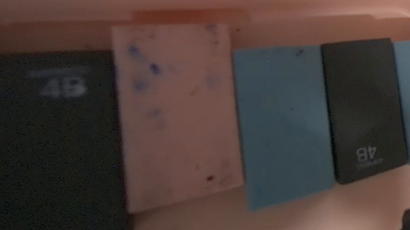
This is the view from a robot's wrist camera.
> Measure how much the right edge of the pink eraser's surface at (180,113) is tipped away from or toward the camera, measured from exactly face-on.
7° toward the camera.
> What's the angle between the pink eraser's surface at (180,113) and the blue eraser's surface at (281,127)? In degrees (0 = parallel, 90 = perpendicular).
1°.
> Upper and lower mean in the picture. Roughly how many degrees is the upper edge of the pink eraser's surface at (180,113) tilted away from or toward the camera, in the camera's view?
2° toward the camera.
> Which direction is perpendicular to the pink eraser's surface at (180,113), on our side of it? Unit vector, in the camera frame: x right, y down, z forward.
[-0.08, 0.05, -1.00]
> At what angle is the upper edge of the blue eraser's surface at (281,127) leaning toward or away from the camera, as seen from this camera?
5° toward the camera.
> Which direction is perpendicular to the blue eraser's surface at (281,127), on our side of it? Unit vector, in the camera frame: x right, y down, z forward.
[-0.10, 0.05, -0.99]
